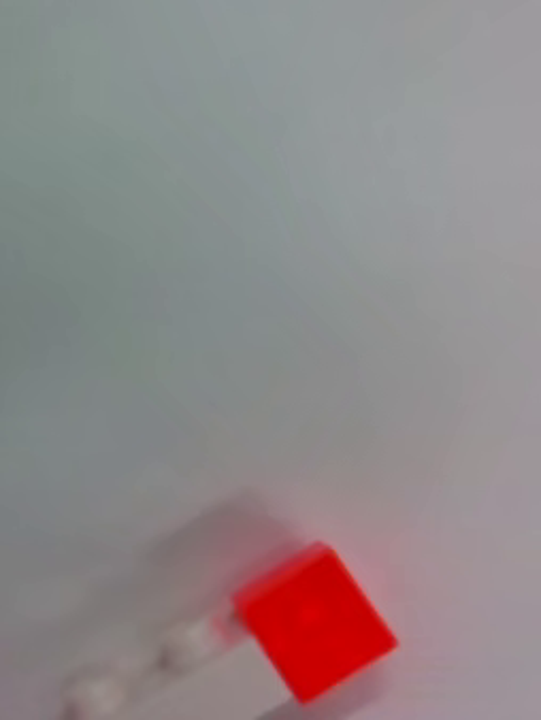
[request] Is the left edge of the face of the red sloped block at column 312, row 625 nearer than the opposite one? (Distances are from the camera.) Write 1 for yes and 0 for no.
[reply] 1
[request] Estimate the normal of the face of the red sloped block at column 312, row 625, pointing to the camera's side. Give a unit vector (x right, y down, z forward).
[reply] (0.15, -0.15, -0.98)
